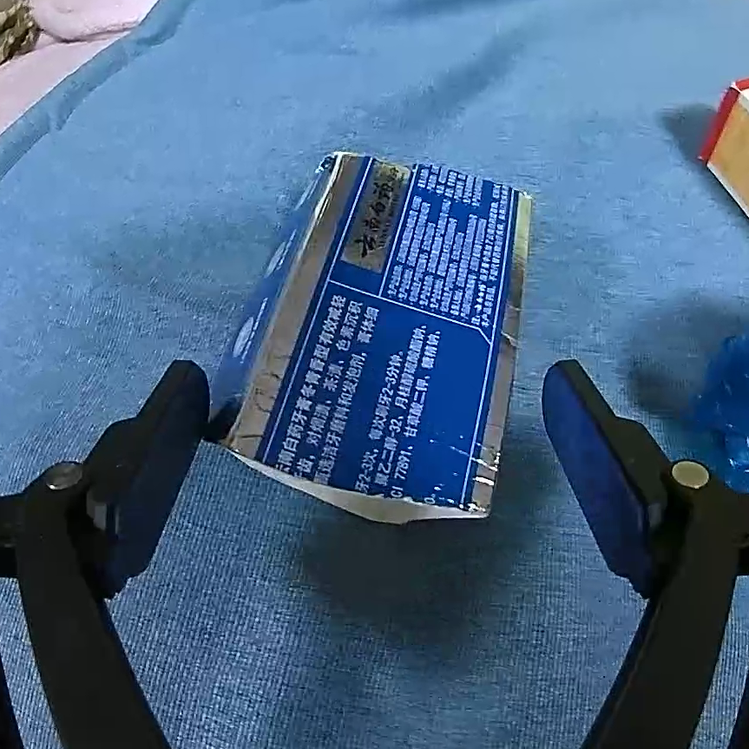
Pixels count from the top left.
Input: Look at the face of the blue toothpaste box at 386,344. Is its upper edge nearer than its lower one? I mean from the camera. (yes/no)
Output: no
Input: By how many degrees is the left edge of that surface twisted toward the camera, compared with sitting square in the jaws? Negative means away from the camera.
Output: 8
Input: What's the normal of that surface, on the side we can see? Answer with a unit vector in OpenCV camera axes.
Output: [0.15, -0.31, -0.94]
